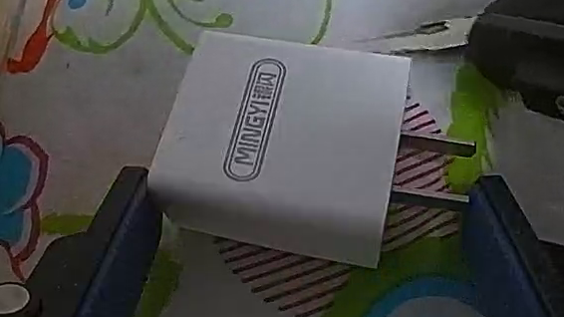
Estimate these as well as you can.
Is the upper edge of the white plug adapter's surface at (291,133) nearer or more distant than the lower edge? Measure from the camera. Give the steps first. Normal (right, down, forward): [-0.10, -0.45, -0.89]
Result: More distant
